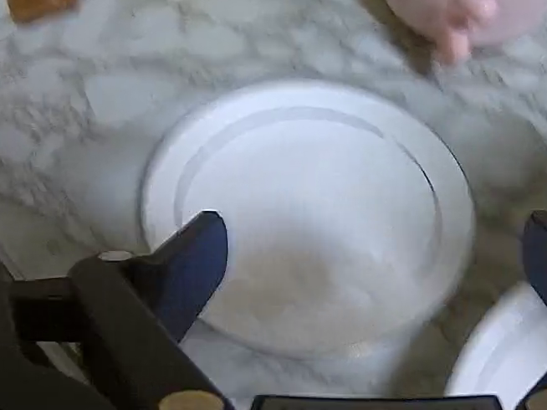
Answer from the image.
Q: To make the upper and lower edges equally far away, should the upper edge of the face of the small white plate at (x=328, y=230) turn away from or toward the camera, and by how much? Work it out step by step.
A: Normal (right, down, forward): [-0.01, -0.57, -0.82]
Result: turn it toward the camera by 32 degrees
